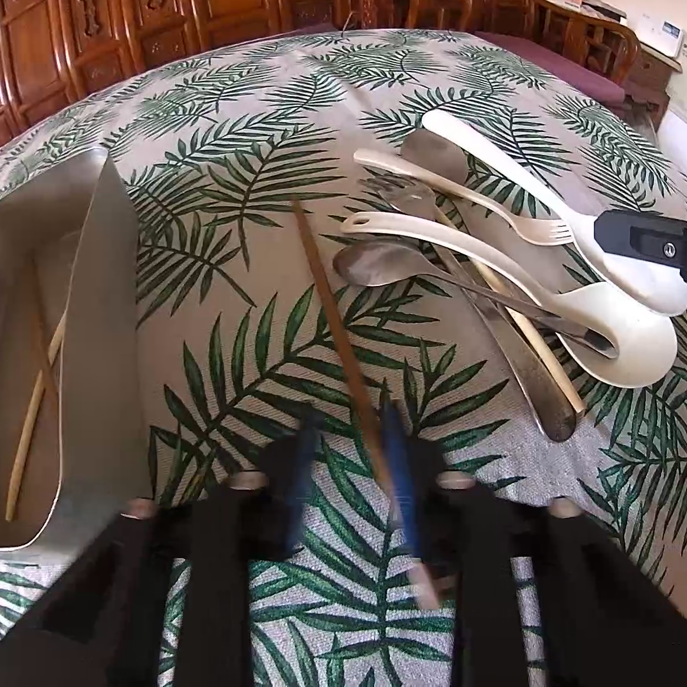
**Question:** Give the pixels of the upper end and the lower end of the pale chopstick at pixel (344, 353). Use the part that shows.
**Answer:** (296, 199) and (395, 506)

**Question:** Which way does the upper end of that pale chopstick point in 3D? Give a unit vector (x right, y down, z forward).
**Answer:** x=-0.27, y=-0.84, z=0.48

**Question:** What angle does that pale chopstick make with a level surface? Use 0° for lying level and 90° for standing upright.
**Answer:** 0 degrees

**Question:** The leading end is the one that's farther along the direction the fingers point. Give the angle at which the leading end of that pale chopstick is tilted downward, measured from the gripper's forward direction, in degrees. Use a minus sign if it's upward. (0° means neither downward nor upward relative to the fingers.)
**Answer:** -42

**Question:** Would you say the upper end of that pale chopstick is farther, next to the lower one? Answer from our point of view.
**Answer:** yep

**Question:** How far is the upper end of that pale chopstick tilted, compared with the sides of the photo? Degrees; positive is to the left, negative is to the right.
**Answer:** 18

